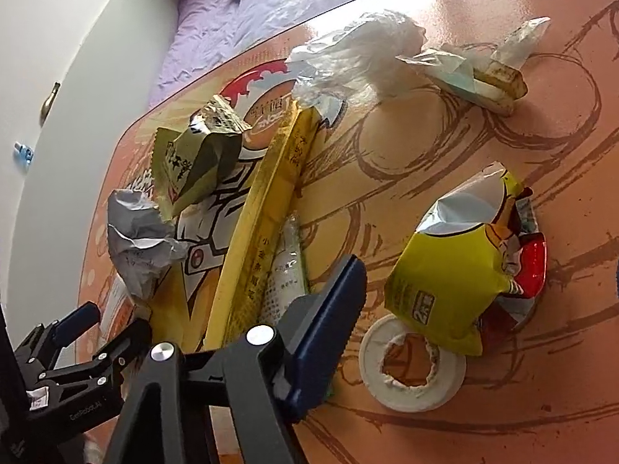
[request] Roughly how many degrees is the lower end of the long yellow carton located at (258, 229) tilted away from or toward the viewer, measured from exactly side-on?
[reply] 22° toward the viewer
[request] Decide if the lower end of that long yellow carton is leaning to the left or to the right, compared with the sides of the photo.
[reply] to the left
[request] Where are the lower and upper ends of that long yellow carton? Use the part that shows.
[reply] (224, 357) and (308, 106)
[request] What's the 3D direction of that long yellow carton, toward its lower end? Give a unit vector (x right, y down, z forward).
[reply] [-0.28, 0.89, -0.37]
